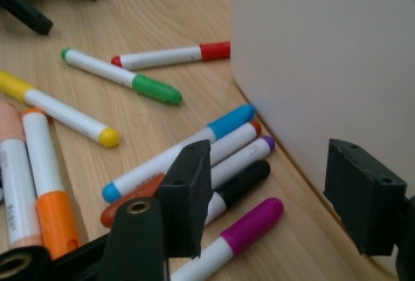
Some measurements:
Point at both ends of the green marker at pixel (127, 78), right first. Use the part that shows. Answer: (181, 99) and (61, 52)
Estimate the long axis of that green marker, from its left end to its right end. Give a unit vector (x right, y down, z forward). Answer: [0.87, 0.37, -0.32]
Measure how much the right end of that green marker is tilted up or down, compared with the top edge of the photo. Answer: Down by 21 degrees.
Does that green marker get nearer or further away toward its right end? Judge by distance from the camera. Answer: Nearer.
